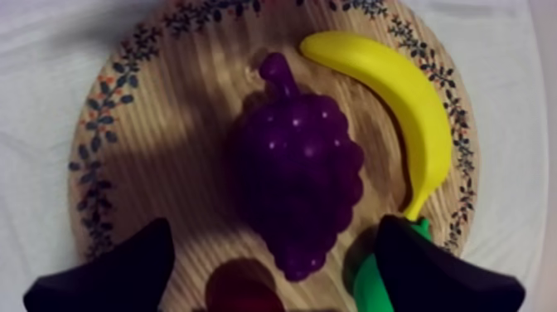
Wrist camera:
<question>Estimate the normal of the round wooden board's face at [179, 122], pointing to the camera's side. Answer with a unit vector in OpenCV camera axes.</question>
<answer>[0.31, 0.08, -0.95]</answer>
